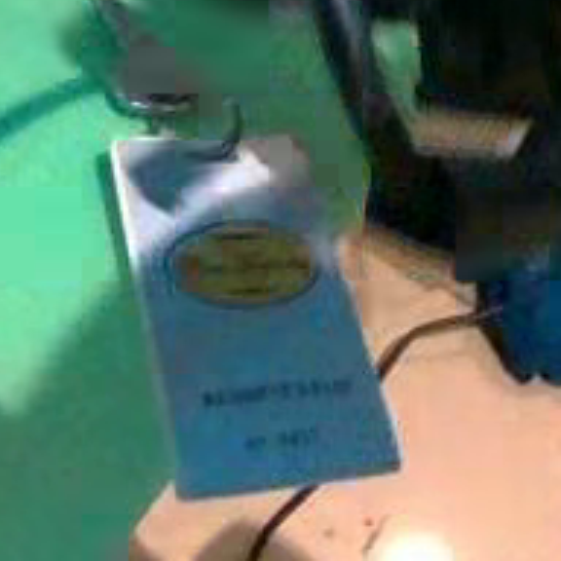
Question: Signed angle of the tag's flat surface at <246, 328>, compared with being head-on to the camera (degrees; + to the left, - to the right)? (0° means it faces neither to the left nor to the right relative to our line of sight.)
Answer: -18

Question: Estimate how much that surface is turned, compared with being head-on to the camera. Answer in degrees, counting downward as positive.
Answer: -26

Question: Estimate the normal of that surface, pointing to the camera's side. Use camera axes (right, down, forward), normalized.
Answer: [0.30, -0.45, -0.84]

